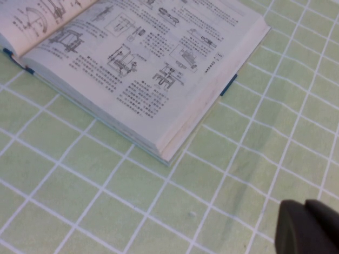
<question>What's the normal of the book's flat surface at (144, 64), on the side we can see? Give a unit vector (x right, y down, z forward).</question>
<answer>[0.25, -0.48, -0.84]</answer>
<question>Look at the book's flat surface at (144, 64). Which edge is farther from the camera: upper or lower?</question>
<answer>The upper edge.</answer>
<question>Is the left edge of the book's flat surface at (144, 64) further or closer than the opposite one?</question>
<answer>Closer.</answer>
